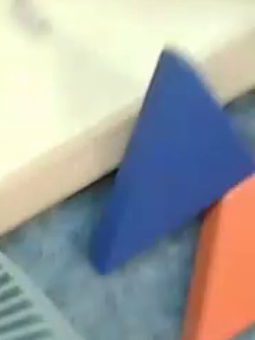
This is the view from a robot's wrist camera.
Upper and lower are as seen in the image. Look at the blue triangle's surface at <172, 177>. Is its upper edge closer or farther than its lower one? closer
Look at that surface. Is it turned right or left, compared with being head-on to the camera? right
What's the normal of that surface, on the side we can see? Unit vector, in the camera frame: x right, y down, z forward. x=0.46, y=0.51, z=-0.73
